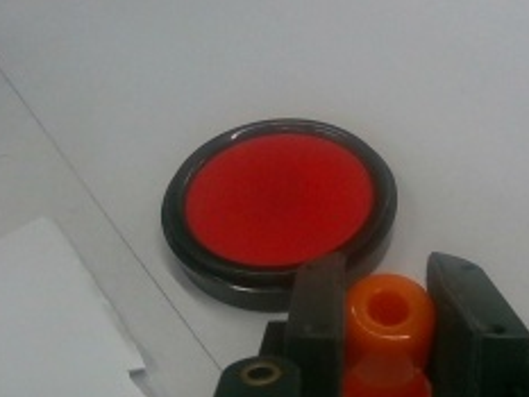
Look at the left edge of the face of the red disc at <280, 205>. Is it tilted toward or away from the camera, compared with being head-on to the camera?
Away.

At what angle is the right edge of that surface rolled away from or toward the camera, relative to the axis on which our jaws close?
Toward by 2°.

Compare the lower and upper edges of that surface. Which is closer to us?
Lower.

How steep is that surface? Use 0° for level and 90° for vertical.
0°.

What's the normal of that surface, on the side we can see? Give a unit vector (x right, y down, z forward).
[-0.14, -0.71, -0.69]

